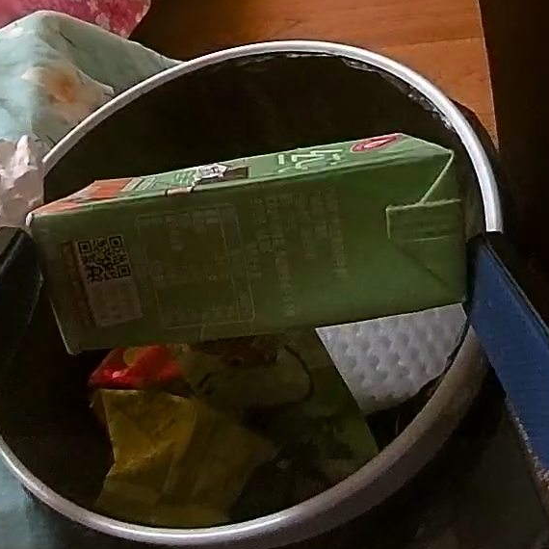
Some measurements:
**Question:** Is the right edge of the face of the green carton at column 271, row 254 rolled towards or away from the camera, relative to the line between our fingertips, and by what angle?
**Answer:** towards the camera by 3 degrees

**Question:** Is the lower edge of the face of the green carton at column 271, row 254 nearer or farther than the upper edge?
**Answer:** farther

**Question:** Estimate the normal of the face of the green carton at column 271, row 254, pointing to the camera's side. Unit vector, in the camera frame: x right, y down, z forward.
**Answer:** [0.00, 0.34, -0.94]

